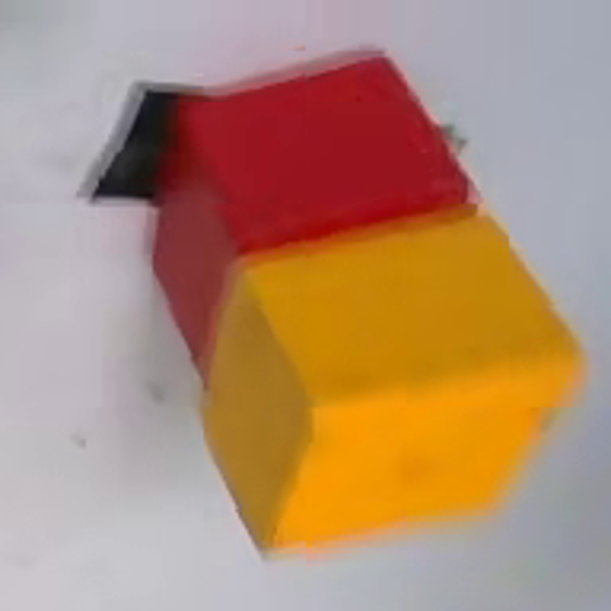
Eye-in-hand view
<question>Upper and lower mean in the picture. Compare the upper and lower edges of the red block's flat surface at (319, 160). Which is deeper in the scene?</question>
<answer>the upper edge</answer>
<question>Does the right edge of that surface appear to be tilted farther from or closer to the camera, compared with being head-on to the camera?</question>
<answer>farther from the camera</answer>
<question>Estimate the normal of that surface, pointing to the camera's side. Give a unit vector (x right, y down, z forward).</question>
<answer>[0.15, -0.71, -0.69]</answer>
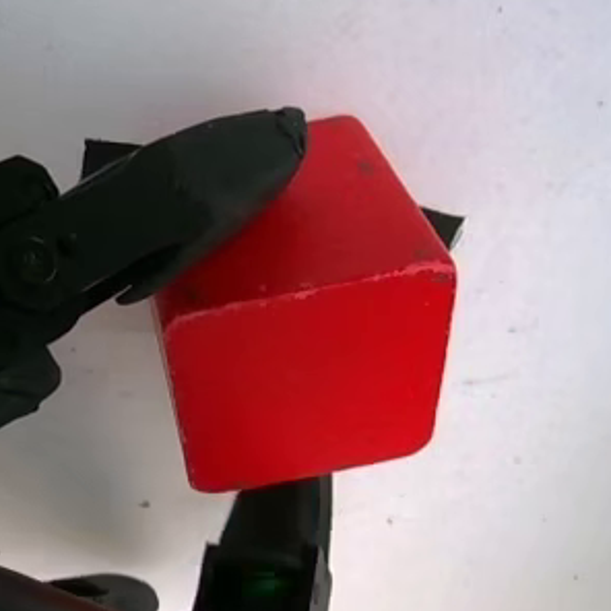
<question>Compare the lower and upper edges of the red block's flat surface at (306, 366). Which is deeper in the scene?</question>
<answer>the lower edge</answer>
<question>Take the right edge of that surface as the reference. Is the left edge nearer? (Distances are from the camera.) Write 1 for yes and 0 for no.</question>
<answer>1</answer>
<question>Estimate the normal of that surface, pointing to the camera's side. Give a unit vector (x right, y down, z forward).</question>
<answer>[0.29, 0.56, -0.78]</answer>
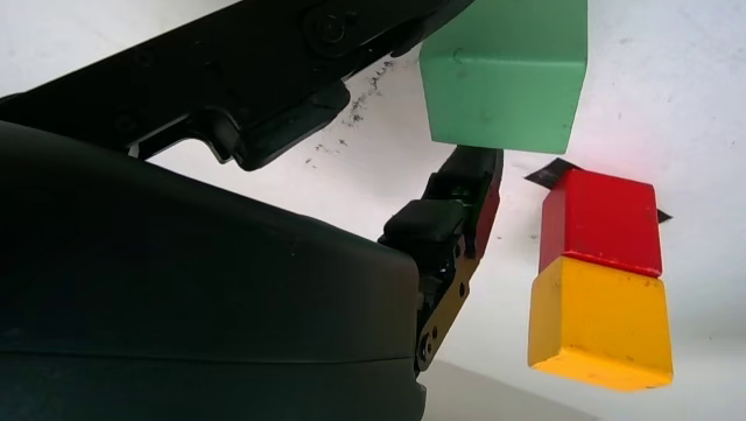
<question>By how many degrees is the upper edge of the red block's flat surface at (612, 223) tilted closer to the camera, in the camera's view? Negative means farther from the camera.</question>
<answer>-26</answer>
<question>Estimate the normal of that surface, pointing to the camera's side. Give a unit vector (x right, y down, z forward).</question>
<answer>[0.00, -0.41, -0.91]</answer>
